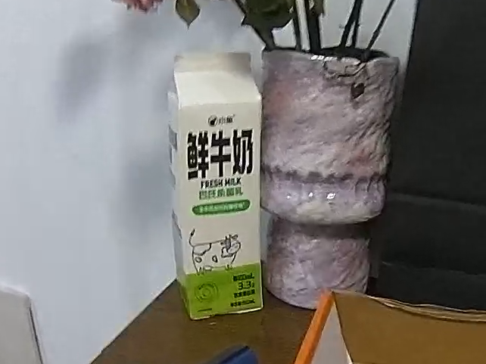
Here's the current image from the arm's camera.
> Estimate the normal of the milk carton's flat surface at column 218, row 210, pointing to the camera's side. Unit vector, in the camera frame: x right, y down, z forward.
x=0.25, y=0.28, z=-0.93
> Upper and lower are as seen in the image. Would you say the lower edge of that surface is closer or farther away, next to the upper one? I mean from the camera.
farther away
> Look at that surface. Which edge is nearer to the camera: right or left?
left
